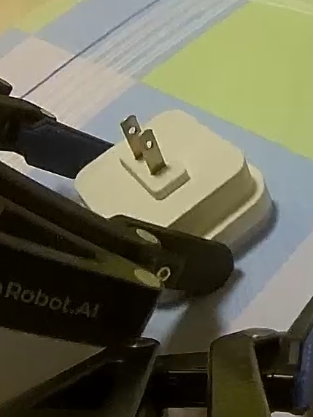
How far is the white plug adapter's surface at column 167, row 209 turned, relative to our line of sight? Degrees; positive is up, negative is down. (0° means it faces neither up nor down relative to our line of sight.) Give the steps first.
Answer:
Normal (right, down, forward): (-0.35, -0.62, -0.70)
Result: 41
